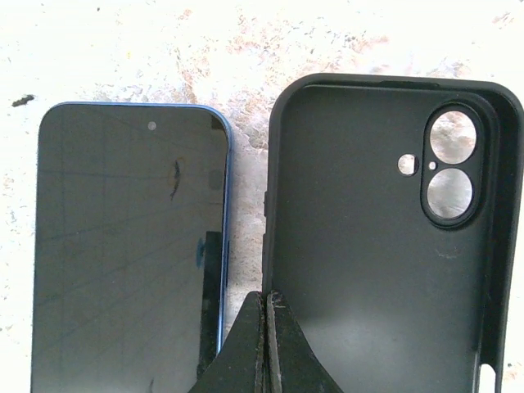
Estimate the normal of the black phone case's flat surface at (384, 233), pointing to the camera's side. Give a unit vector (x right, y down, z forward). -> x=-0.01, y=0.06, z=-1.00
